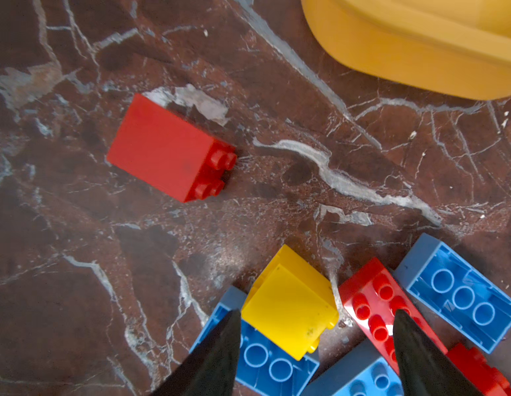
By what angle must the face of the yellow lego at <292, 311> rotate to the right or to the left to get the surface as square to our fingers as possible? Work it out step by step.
Normal (right, down, forward): (-0.19, 0.09, -0.98)
Fingers: (0.22, -0.45, 0.86)
Result: Turn it left by 3°

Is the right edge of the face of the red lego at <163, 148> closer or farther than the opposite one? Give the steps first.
Normal (right, down, forward): (-0.20, 0.11, -0.97)
Result: Closer

